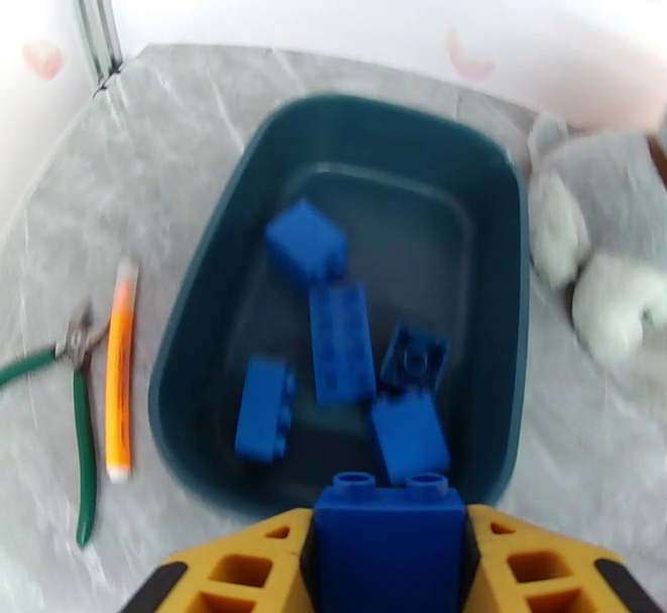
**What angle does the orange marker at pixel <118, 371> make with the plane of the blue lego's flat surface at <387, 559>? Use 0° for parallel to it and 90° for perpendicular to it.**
14°

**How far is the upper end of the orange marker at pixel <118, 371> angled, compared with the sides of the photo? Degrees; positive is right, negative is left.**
2

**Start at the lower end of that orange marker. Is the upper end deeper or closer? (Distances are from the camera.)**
Deeper

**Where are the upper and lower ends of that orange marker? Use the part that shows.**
<129, 258> and <121, 482>

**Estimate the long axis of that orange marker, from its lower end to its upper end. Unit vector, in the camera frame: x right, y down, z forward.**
x=-0.09, y=-0.91, z=0.40

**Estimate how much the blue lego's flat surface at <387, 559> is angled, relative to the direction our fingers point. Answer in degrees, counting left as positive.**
2

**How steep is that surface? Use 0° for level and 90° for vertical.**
19°

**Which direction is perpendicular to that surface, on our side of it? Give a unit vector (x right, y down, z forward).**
x=-0.15, y=-0.15, z=-0.98

